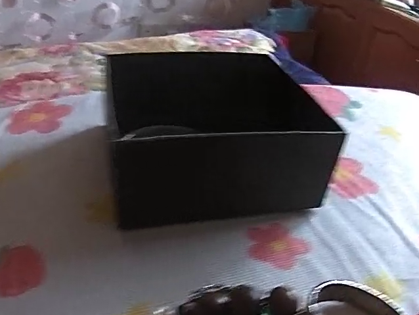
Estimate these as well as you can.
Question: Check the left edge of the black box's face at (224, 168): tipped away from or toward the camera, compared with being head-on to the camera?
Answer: Toward the camera.

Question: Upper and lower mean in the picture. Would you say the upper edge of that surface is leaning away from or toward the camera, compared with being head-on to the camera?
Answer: Toward the camera.

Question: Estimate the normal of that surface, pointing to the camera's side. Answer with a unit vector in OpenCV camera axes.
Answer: x=0.29, y=0.56, z=-0.78

